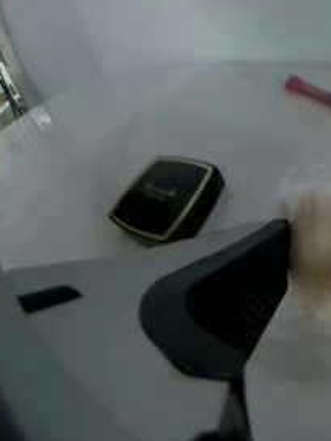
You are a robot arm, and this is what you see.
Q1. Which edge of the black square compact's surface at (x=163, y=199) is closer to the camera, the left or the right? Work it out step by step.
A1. Normal (right, down, forward): [-0.51, -0.52, -0.69]
Result: Right

